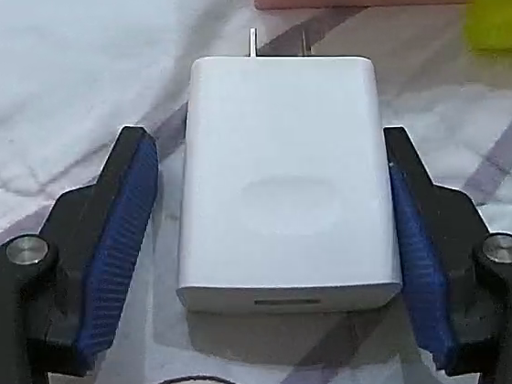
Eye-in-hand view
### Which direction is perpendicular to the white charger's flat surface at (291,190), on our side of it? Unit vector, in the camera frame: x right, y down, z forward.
(0.04, -0.34, -0.94)

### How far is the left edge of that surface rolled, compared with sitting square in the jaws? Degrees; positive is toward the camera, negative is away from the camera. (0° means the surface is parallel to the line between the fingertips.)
2

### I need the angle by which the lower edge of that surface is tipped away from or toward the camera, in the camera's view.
toward by 20°

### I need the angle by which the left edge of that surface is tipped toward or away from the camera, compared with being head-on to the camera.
toward by 6°

